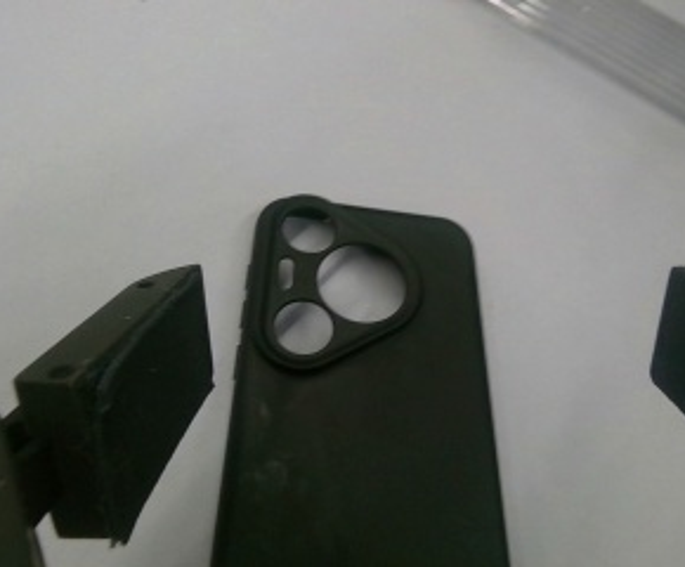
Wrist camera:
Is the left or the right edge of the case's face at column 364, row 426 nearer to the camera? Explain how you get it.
Normal (right, down, forward): (0.16, -0.47, -0.87)
Result: The left edge
